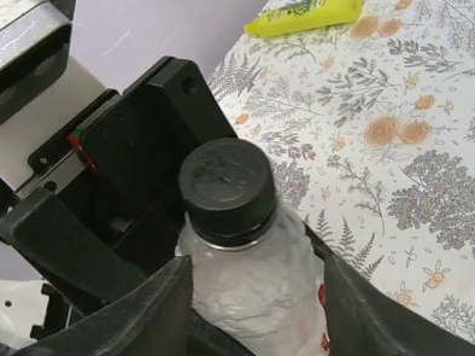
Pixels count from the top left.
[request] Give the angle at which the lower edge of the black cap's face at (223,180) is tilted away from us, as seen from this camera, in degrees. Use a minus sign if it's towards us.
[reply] -37
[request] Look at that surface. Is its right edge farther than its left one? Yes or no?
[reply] no
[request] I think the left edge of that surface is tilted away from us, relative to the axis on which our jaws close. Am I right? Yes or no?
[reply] yes
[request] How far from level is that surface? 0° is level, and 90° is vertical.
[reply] 24°
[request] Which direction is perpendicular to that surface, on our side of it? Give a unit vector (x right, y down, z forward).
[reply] (-0.22, -0.59, -0.78)
